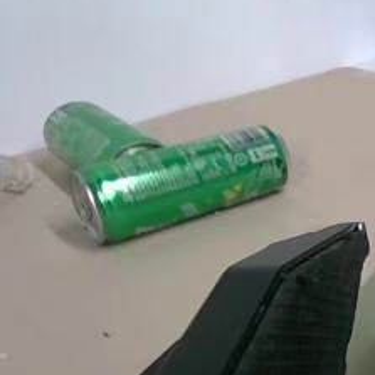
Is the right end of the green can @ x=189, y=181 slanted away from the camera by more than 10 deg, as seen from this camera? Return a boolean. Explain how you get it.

Ends: right x=288, y=154; left x=77, y=212
Axis, left to right (right, down, forward): x=0.90, y=-0.29, z=0.33
Result: True

